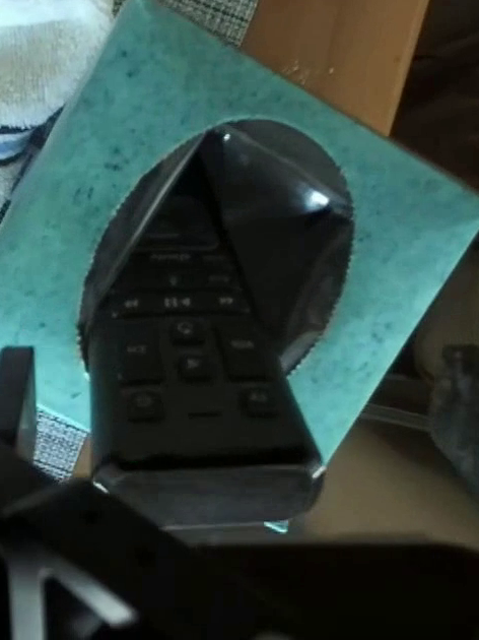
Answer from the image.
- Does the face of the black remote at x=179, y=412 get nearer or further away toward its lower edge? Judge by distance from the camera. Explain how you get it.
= Normal (right, down, forward): x=0.07, y=-0.73, z=-0.68
Result: Nearer
